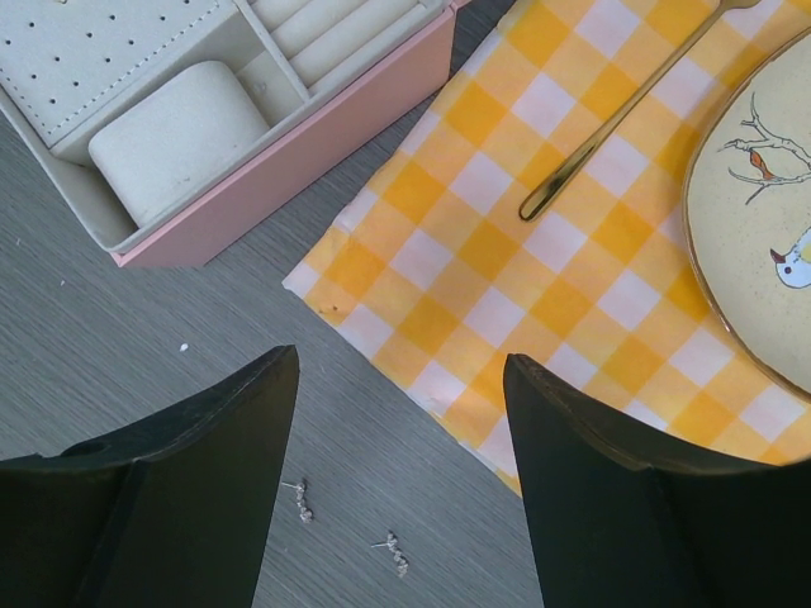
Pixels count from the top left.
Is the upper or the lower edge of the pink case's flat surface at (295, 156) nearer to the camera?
The upper edge
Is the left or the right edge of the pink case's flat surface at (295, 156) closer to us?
The left edge
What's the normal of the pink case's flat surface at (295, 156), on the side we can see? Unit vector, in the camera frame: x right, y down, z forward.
[0.59, 0.81, 0.04]
